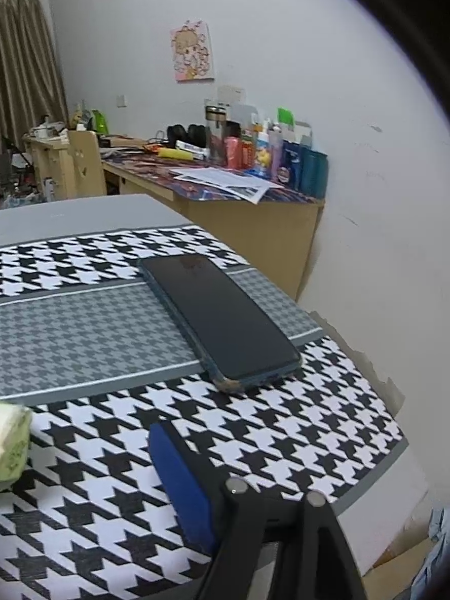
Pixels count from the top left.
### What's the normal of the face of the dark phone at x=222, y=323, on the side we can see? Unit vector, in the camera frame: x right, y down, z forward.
x=0.22, y=-0.83, z=-0.51

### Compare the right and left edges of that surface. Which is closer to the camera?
Left.

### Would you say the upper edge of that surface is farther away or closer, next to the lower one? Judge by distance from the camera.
Farther away.

